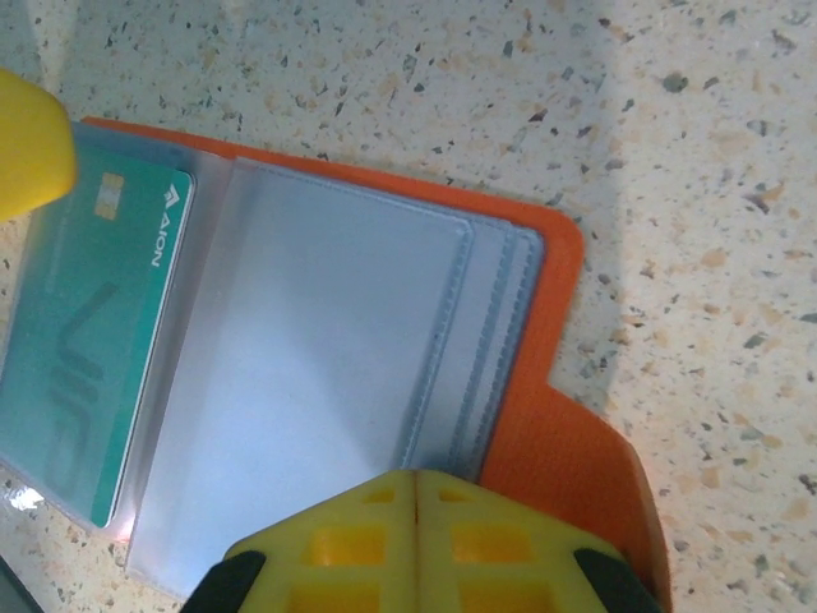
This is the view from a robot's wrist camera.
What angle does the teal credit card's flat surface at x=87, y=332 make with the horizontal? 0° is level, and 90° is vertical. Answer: 2 deg
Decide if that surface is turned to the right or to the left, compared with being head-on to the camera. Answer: Left
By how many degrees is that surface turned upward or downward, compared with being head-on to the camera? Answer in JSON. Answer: {"direction": "up", "degrees": 1}
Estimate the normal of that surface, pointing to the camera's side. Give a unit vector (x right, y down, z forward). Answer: [-0.42, -0.04, -0.90]
